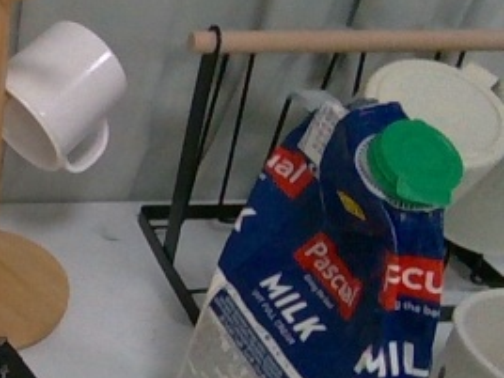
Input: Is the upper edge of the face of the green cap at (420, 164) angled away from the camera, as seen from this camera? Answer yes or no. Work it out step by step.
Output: Normal (right, down, forward): [0.28, -0.41, -0.87]
Result: Yes.
